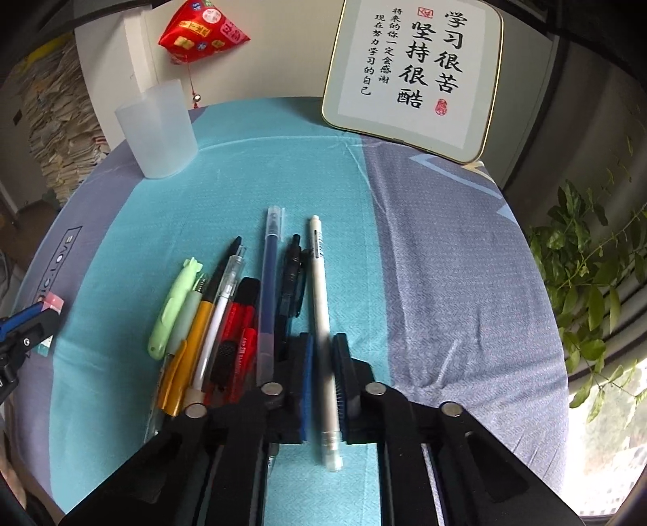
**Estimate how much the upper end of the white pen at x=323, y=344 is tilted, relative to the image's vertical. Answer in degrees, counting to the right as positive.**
-4

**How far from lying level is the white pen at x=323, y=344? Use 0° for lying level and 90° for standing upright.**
0 deg

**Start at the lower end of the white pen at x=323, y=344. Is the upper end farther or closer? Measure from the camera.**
farther

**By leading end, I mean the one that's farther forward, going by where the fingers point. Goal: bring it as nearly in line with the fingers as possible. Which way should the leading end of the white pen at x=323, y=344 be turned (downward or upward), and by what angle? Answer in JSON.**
{"turn": "down", "degrees": 43}

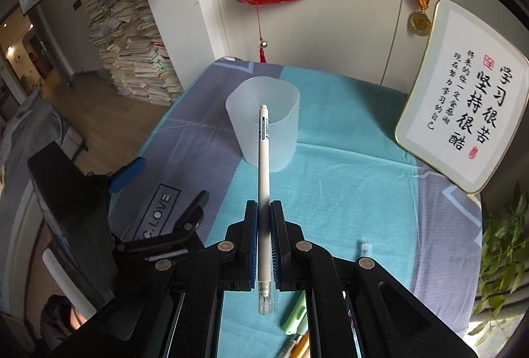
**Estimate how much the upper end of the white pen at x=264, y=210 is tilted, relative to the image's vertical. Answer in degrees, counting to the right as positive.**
-1

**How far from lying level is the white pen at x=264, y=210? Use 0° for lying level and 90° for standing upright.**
5 deg

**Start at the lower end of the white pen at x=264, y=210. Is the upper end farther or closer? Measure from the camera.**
farther

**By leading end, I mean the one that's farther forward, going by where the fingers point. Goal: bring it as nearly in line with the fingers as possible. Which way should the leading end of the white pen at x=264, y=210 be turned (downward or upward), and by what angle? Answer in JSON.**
{"turn": "down", "degrees": 37}

